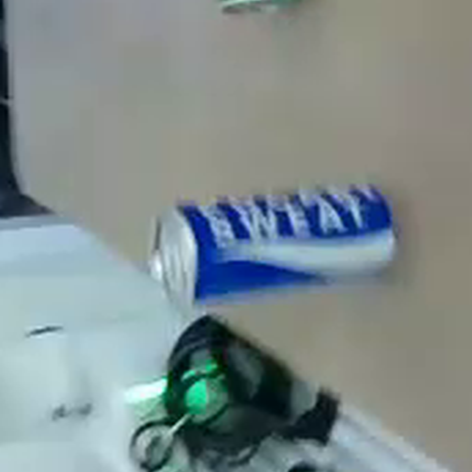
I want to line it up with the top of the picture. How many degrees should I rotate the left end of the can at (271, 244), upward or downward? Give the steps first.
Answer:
Ends: left (148, 265); right (393, 223)
Result: turn it 10 degrees up
